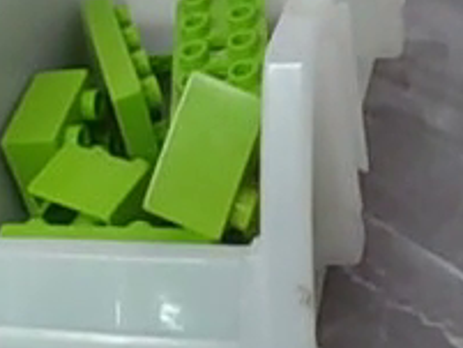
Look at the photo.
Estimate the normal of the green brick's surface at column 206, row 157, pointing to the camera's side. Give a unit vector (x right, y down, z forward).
x=-0.15, y=0.03, z=-0.99
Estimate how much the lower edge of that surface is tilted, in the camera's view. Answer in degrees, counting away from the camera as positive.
1
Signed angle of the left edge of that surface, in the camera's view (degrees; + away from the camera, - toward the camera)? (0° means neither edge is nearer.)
10
